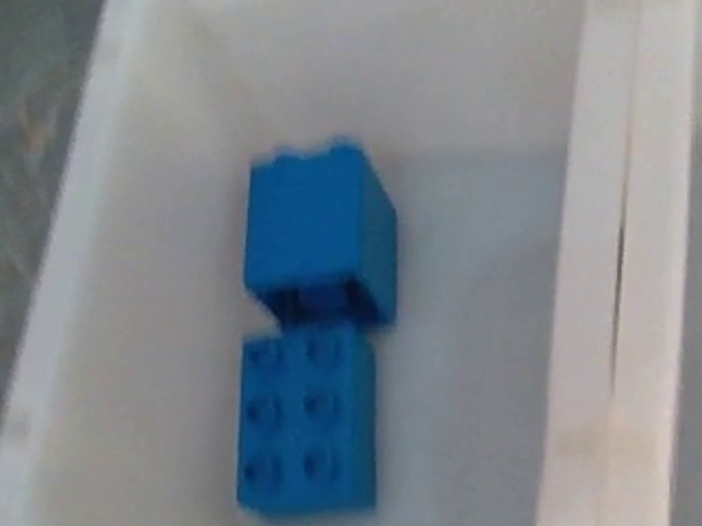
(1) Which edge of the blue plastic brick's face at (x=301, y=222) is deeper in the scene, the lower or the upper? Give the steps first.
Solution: Normal (right, down, forward): (-0.38, -0.49, -0.78)
Result: Upper.
